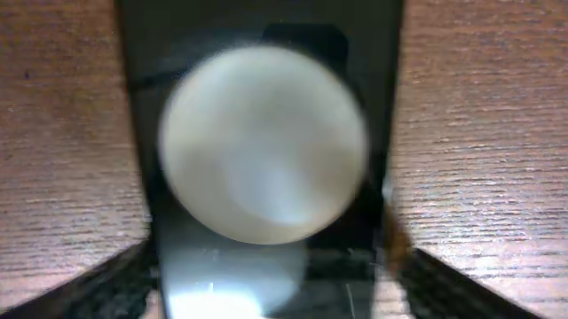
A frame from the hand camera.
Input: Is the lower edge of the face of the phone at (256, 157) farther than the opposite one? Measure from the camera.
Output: Yes.
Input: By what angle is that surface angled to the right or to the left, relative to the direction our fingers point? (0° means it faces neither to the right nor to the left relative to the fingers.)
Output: 0 deg.
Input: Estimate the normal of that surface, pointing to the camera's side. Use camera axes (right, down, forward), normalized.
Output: [-0.01, 0.27, -0.96]
